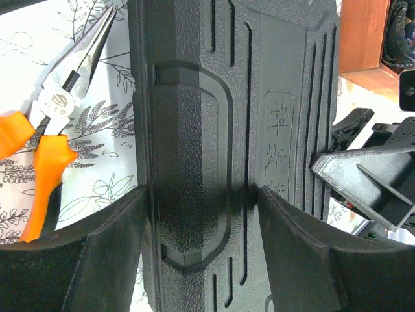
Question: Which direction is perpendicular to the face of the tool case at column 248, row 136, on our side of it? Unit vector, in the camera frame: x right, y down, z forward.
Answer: [0.63, 0.14, -0.76]

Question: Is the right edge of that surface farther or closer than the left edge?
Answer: Farther.

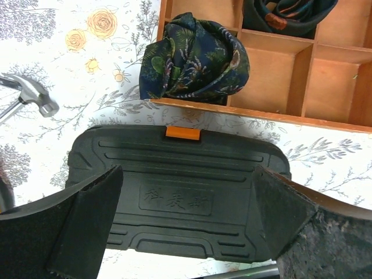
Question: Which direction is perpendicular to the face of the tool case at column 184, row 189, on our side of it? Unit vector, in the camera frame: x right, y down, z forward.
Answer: [-0.02, 0.08, -1.00]

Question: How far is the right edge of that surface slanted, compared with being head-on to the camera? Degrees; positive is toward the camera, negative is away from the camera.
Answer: 2

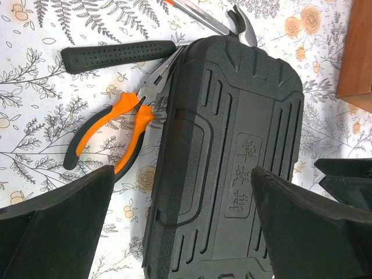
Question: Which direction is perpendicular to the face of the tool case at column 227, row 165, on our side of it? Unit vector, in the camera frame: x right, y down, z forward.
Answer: [0.38, 0.03, -0.92]

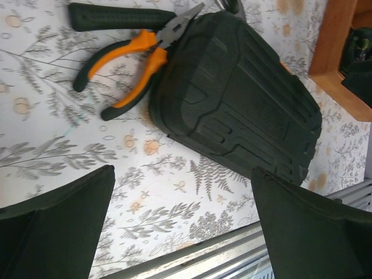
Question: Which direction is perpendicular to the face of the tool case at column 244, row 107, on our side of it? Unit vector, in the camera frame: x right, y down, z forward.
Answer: [0.54, 0.11, -0.83]

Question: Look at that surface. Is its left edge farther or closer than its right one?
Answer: Closer.

